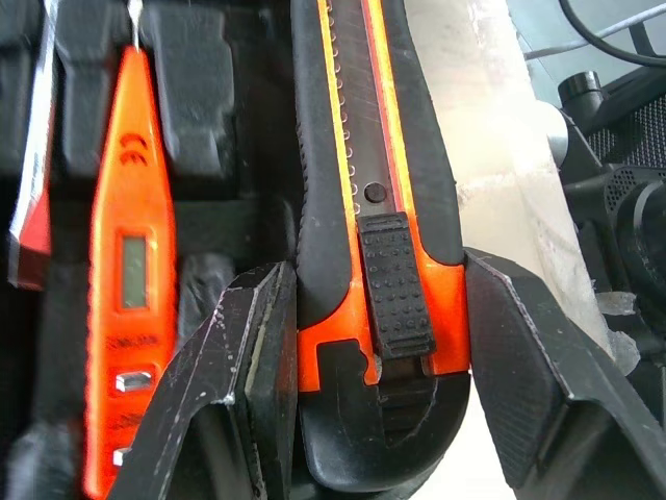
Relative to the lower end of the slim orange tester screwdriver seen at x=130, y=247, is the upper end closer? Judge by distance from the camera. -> nope
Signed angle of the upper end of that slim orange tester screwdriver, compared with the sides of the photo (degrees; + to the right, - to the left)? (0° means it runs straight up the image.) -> 2
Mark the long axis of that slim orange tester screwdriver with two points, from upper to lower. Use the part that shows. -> x=142, y=2 and x=121, y=494
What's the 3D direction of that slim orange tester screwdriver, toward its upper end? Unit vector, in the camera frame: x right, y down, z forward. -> x=-0.11, y=-0.94, z=0.31
